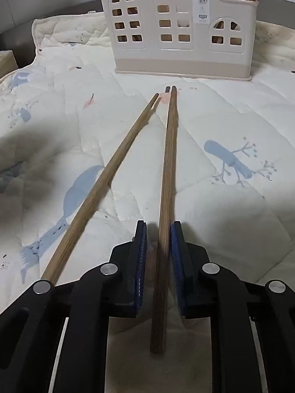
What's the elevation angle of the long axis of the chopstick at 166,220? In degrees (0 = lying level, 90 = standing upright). 0°
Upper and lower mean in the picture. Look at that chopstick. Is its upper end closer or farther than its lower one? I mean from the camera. farther
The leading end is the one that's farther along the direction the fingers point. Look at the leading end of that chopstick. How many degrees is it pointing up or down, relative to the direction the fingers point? up by 35°
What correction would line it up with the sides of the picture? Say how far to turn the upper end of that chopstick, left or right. turn it left by 4°
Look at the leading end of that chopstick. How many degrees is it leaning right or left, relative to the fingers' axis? right by 6°
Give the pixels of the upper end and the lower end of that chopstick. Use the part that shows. 173,86 and 154,353
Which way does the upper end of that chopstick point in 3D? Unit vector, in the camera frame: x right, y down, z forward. [0.11, -0.83, 0.55]
